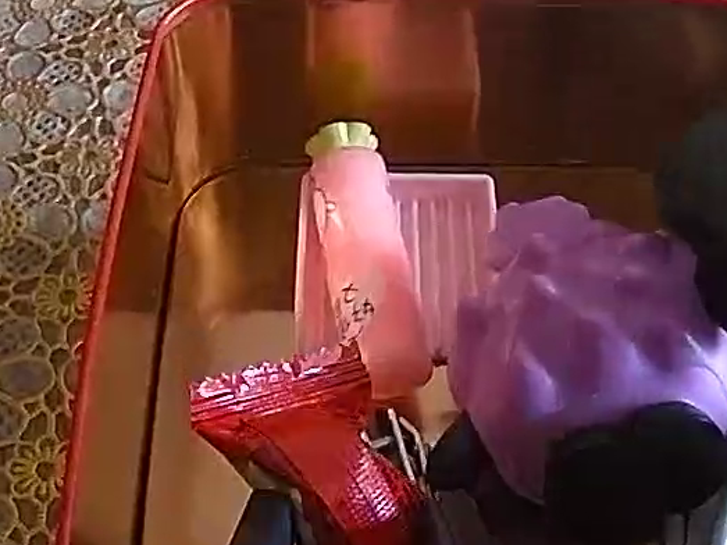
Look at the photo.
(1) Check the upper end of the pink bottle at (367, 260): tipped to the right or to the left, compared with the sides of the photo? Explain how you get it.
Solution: Ends: upper (333, 123); lower (402, 397)
Result: to the left
